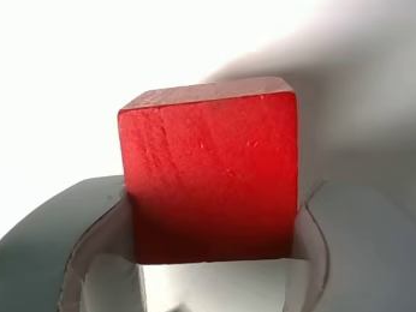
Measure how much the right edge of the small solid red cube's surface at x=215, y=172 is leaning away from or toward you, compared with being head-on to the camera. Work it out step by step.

Normal (right, down, forward): x=-0.05, y=0.20, z=-0.98
Result: 2 degrees toward

